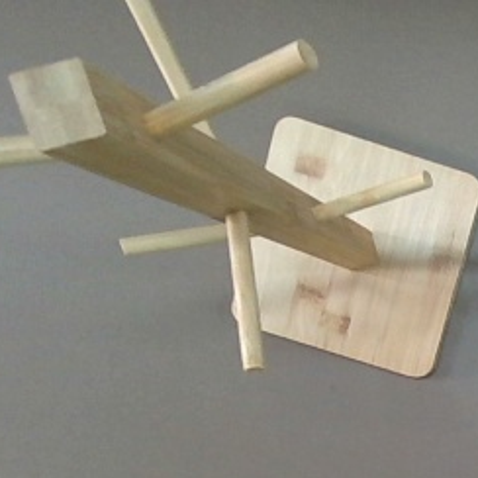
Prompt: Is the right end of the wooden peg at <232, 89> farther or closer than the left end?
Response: Closer

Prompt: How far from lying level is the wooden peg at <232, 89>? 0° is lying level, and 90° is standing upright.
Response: 24 deg

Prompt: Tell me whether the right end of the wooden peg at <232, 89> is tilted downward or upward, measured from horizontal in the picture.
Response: Upward

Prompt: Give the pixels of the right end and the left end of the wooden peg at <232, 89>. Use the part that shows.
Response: <314, 51> and <148, 129>

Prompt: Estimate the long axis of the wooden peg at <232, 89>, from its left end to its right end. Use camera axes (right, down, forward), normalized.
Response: [0.65, -0.28, -0.71]

